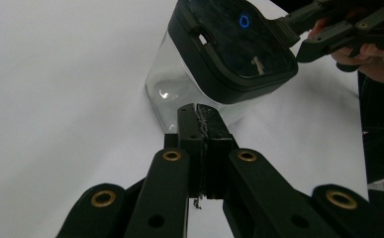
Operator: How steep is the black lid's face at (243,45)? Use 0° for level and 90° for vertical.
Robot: 5 deg.
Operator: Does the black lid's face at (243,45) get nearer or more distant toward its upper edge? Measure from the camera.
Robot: More distant.
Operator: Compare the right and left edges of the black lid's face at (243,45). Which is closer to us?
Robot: Left.
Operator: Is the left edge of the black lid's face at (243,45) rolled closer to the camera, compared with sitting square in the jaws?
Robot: Yes.
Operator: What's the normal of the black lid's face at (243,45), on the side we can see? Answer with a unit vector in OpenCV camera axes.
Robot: (0.37, -0.42, -0.83)
